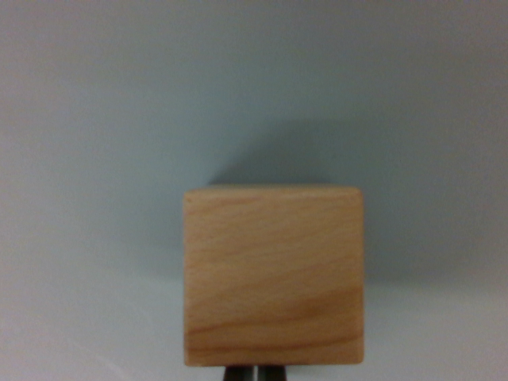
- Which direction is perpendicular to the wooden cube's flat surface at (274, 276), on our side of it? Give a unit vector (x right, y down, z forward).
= x=-0.02, y=0.02, z=-1.00
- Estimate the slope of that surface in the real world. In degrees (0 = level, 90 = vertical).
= 2 deg
